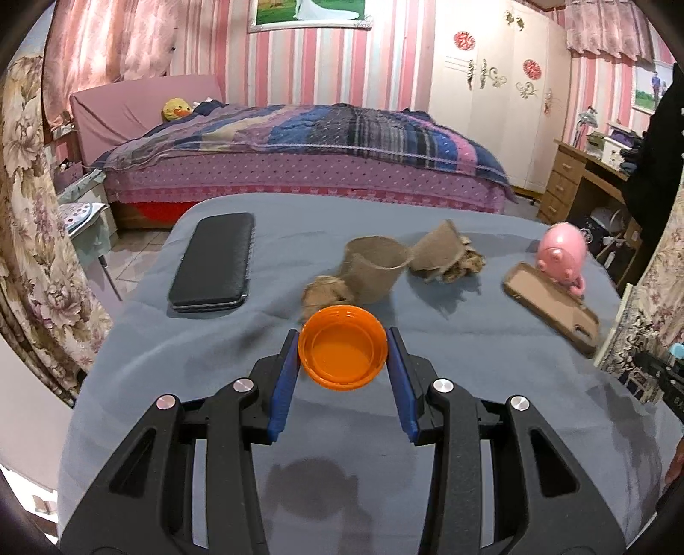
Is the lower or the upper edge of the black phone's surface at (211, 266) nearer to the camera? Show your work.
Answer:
Normal (right, down, forward): [0.06, -0.72, -0.69]
Result: the lower edge
